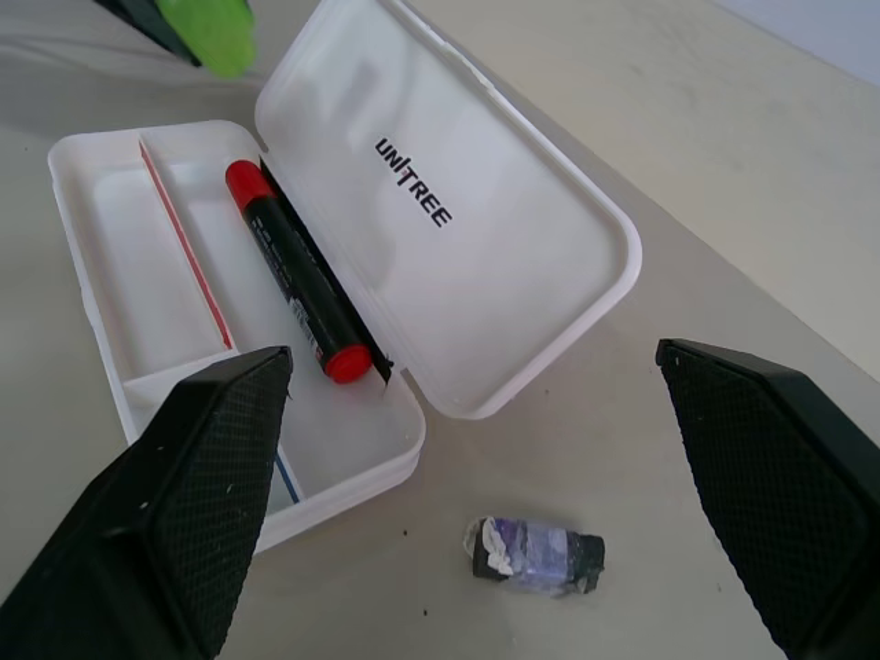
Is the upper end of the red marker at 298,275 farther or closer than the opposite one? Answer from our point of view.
Farther
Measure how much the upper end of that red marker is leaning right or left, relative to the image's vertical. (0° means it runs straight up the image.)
Left by 29 degrees
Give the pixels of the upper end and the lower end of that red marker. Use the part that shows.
235,162 and 357,379
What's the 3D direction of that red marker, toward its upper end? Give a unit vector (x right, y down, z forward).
[-0.50, -0.71, 0.49]
